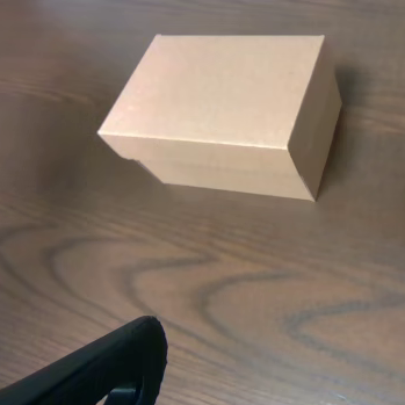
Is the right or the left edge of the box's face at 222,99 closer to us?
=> Right.
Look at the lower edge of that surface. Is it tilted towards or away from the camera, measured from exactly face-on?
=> Towards.
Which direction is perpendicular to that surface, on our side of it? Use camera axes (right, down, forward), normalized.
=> x=-0.47, y=-0.46, z=-0.76
